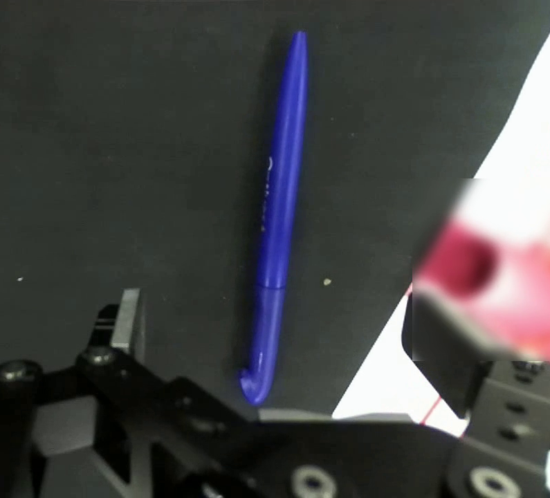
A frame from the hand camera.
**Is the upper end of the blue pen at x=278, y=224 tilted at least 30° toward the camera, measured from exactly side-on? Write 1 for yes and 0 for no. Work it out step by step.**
Ends: upper x=300, y=31; lower x=257, y=405
Axis, lower to upper (right, down, forward): (0.11, -0.95, -0.28)
Result: 0

